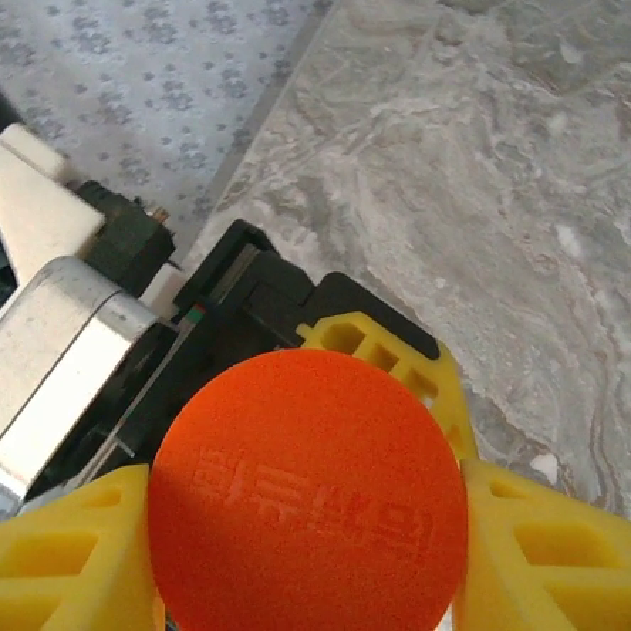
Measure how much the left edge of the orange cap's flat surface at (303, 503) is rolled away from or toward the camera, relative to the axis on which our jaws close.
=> Away by 4 degrees.
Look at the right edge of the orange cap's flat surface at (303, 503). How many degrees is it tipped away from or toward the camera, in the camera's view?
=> Toward by 4 degrees.
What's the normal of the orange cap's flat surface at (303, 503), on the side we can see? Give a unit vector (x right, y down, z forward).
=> x=-0.05, y=-0.17, z=-0.98
